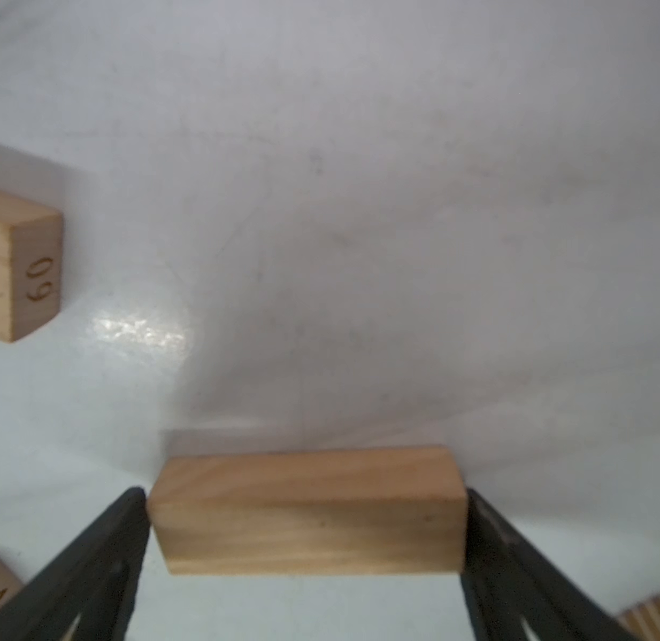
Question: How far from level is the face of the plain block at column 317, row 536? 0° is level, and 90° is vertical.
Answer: 4°

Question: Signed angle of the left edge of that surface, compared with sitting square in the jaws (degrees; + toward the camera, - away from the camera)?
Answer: -5

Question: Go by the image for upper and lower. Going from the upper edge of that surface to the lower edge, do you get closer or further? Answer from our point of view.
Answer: further

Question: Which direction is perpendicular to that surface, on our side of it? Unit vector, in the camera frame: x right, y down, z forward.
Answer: (0.01, 0.35, -0.94)

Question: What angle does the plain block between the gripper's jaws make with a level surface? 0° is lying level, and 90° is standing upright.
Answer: 1°

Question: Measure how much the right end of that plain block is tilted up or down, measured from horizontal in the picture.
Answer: up by 1°

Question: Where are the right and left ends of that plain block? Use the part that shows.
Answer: column 469, row 512 and column 145, row 519

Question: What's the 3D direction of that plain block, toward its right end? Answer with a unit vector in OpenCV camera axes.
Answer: (1.00, -0.08, -0.03)

